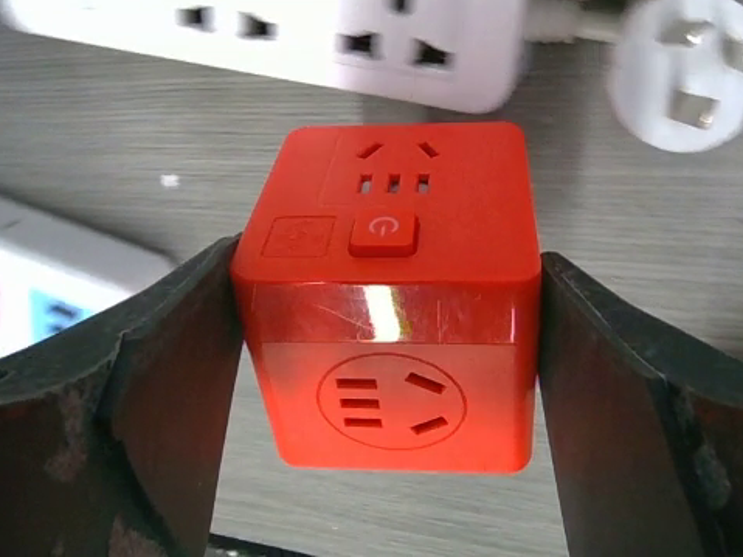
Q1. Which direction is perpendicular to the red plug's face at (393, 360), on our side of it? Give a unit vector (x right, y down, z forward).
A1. [-0.14, 0.60, -0.79]

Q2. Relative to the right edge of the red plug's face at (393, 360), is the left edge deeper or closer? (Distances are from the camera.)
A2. deeper

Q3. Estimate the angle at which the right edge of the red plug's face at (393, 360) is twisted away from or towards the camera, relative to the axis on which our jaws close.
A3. 5 degrees towards the camera

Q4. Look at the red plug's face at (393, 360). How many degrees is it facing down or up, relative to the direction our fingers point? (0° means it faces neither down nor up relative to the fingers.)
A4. 21 degrees up

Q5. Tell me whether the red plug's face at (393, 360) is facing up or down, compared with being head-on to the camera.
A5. down

